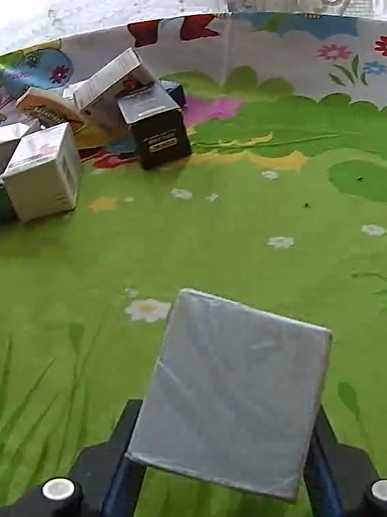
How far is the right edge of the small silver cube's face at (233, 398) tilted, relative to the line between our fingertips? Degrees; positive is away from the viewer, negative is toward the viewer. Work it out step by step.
Normal (right, down, forward): (-0.12, -0.55, -0.83)
Line between the fingertips: (1.00, 0.00, -0.07)
Result: -3
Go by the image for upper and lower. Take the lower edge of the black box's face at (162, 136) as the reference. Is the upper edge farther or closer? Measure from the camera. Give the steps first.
Normal (right, down, forward): (0.24, 0.54, -0.81)
Result: Closer
